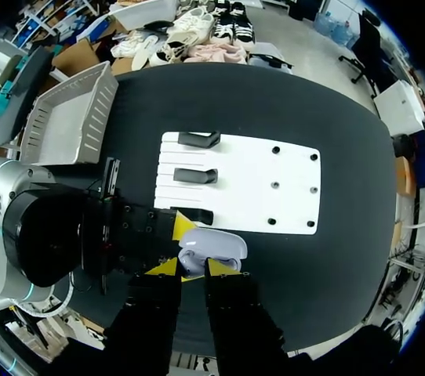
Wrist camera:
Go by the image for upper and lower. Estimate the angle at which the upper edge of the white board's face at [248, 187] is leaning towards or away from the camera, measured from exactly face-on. 4° away
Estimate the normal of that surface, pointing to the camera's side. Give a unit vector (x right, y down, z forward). x=-0.03, y=-0.07, z=-1.00
